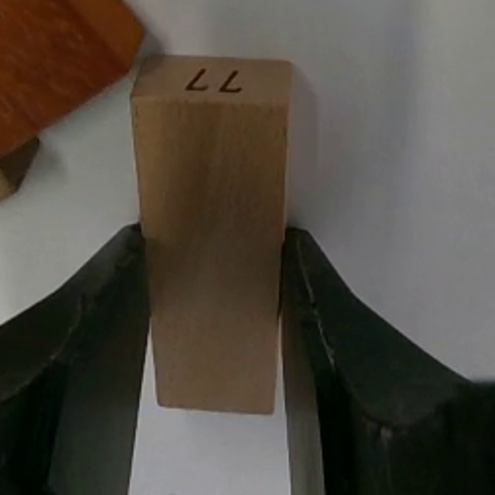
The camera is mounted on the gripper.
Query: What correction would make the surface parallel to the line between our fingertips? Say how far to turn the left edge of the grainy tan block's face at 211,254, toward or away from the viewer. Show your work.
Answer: Normal (right, down, forward): [-0.10, 0.65, -0.75]
Line between the fingertips: [1.00, 0.00, -0.01]
Result: turn it 5° toward the viewer
